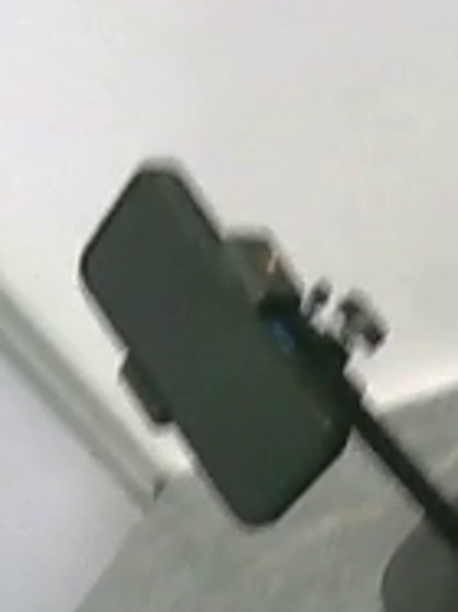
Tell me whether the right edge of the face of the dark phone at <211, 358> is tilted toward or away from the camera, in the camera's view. Toward.
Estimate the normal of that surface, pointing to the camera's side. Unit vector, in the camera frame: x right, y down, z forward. x=-0.68, y=0.10, z=-0.72
